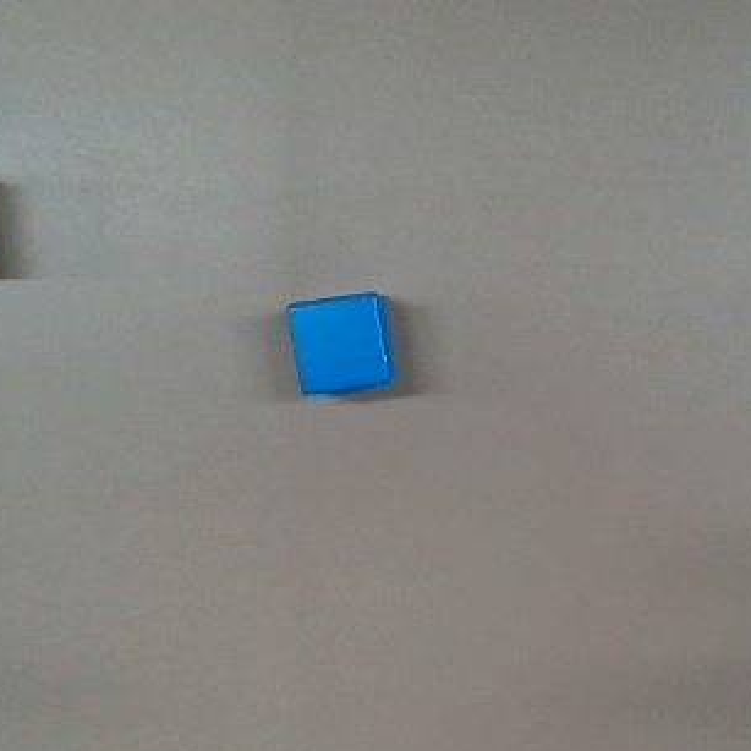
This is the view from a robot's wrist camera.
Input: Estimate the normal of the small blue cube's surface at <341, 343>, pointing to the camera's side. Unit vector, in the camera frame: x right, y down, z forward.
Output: (-0.13, 0.05, -0.99)
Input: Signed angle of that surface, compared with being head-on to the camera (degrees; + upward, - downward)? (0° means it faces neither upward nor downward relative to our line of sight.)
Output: -1
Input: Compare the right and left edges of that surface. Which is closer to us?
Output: the right edge
